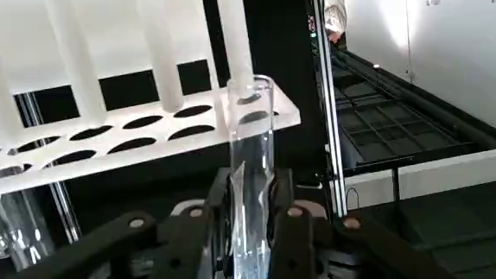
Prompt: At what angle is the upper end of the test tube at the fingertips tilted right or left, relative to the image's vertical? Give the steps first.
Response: Ends: upper (x=252, y=75); lower (x=248, y=278)
Result: right by 1°

